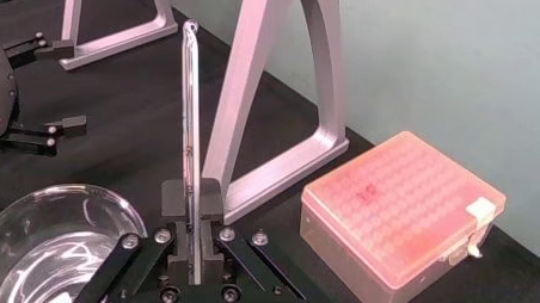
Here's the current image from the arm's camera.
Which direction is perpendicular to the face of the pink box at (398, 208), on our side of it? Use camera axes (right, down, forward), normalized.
x=0.07, y=-0.69, z=-0.72
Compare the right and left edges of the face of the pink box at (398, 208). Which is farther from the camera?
Right
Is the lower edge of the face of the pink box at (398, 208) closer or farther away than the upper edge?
Closer
